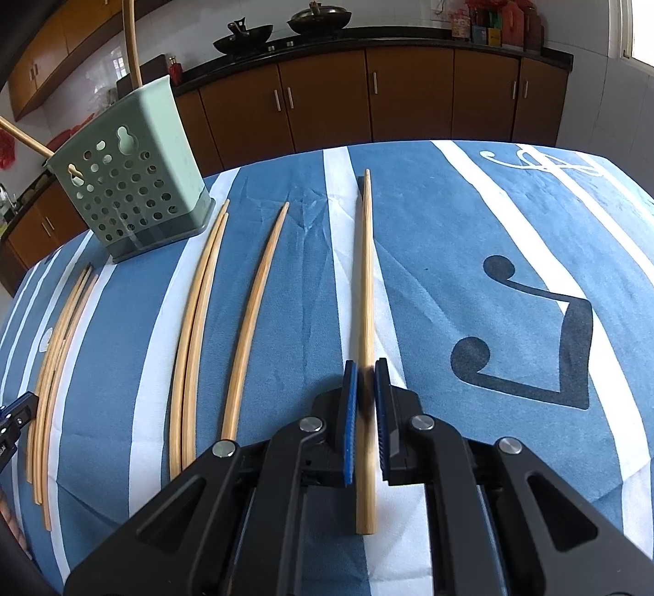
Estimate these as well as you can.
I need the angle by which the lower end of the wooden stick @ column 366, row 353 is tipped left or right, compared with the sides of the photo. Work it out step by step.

Ends: lower column 365, row 534; upper column 367, row 169
Result: 0°

